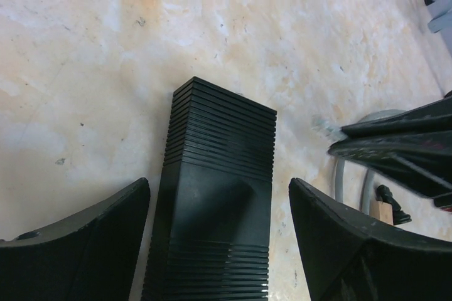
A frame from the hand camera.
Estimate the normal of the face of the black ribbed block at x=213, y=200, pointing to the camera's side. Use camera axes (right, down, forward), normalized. [0.56, -0.19, -0.81]
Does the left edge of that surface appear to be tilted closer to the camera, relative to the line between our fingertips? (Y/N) Y
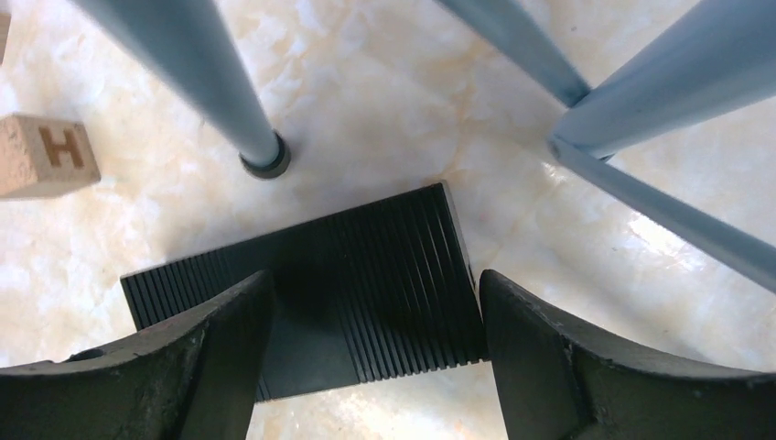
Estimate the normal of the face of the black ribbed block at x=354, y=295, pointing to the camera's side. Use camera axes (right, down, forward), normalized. [-0.15, 0.03, -0.99]
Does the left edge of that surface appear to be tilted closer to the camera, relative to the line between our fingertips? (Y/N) N
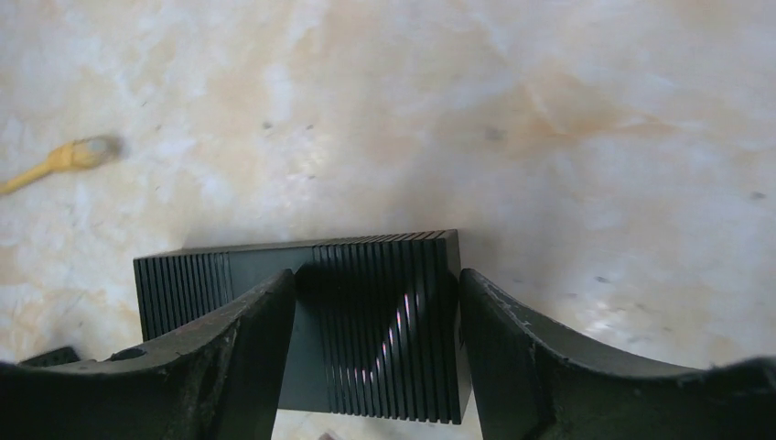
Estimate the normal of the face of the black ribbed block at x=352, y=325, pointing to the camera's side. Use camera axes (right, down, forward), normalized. [-0.30, 0.04, -0.95]
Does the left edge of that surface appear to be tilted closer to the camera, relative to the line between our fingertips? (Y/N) N
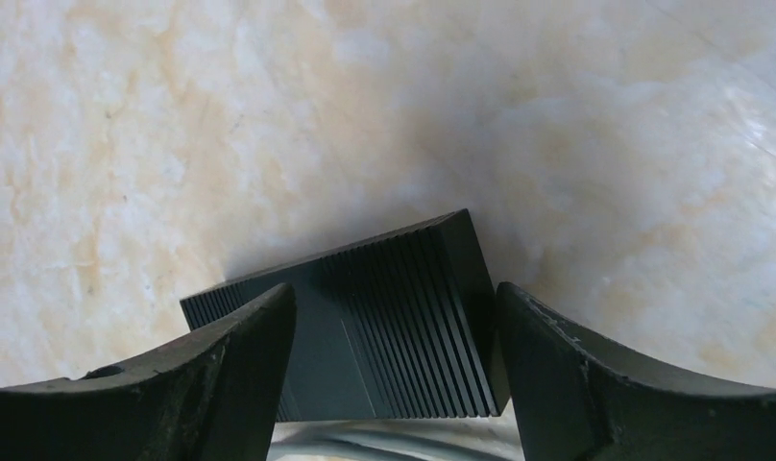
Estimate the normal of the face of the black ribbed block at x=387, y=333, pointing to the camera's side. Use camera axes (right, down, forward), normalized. [-0.49, 0.19, -0.85]
